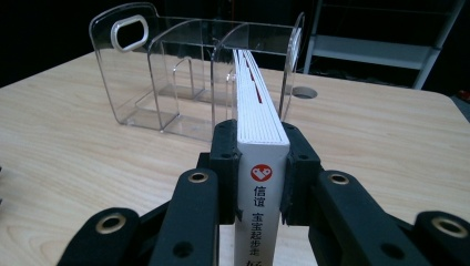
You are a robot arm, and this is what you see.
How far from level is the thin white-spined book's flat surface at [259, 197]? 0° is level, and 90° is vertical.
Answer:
75 degrees.
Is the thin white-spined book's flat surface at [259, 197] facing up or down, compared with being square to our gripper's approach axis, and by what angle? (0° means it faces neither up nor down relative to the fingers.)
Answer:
4 degrees down.
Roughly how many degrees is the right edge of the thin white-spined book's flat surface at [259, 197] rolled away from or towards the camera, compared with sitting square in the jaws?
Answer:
1 degree away.
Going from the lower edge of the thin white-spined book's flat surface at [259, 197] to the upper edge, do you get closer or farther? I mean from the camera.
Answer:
Closer.
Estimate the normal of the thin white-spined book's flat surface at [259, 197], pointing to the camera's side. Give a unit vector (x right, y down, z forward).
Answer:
x=0.03, y=0.38, z=-0.92
